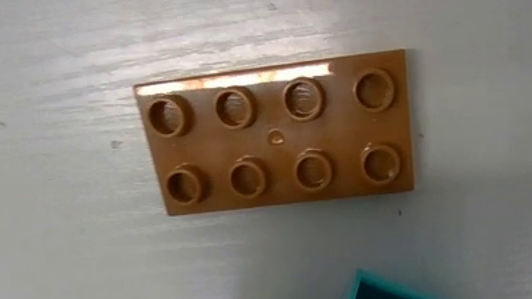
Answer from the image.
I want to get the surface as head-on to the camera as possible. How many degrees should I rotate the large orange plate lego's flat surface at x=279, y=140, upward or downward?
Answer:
turn it 8 degrees upward
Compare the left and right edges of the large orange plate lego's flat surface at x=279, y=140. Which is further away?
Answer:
the left edge
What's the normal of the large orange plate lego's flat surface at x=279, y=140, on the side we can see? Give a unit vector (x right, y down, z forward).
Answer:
[-0.19, 0.15, -0.97]
